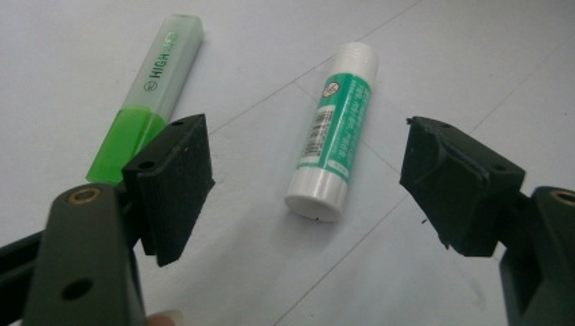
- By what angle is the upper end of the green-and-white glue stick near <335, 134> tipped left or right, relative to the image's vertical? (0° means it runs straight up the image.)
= right by 18 degrees
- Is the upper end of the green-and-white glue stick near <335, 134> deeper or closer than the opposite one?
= deeper
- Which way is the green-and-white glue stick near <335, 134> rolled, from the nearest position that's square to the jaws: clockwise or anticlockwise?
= clockwise
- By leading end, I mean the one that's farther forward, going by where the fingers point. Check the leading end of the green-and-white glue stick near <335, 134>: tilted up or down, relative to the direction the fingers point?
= up
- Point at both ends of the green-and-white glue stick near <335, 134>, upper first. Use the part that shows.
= <364, 43> and <308, 217>
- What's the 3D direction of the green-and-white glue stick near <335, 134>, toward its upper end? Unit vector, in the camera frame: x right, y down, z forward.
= x=0.33, y=-0.83, z=0.45
